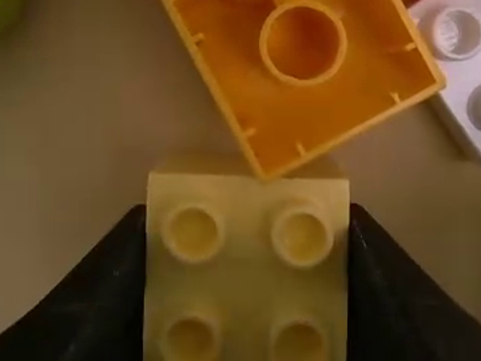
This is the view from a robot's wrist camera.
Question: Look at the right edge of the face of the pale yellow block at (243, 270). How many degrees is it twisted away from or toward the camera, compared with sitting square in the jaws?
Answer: 1° toward.

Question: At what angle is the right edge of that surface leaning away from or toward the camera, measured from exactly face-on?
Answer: 1° toward.

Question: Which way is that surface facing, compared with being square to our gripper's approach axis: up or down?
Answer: Up.

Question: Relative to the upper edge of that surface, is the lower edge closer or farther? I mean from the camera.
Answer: Farther.

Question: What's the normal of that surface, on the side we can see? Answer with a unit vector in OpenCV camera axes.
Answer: [-0.03, 0.17, -0.98]

